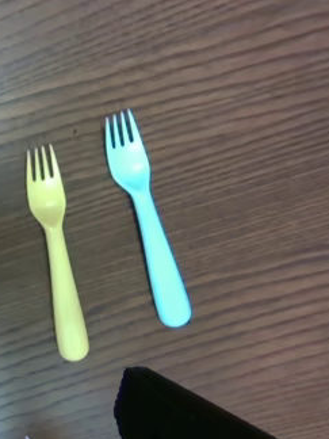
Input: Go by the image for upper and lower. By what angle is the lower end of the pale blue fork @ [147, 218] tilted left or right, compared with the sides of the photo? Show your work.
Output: Ends: lower [181, 326]; upper [114, 115]
Result: 18 deg right
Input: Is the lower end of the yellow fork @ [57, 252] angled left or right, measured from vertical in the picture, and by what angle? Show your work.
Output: Ends: lower [77, 361]; upper [36, 147]
Result: 11 deg right
